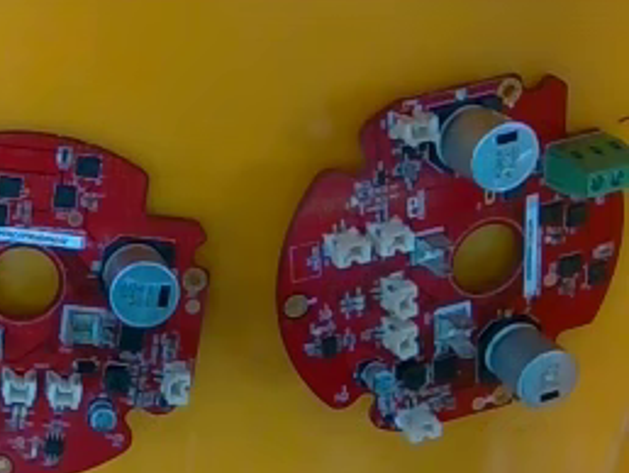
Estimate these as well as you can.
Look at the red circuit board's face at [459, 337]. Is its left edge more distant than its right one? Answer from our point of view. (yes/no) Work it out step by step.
Normal (right, down, forward): (0.43, 0.38, -0.82)
Result: No.

